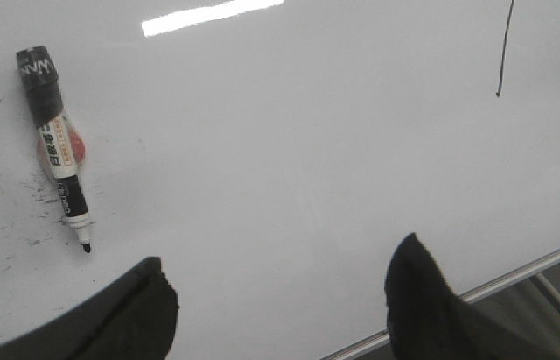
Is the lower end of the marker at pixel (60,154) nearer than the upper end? no
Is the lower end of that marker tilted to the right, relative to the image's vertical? yes
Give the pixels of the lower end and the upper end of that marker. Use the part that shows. (87,253) and (30,47)
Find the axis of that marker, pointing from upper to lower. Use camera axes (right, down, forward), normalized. (0.09, 0.95, 0.31)
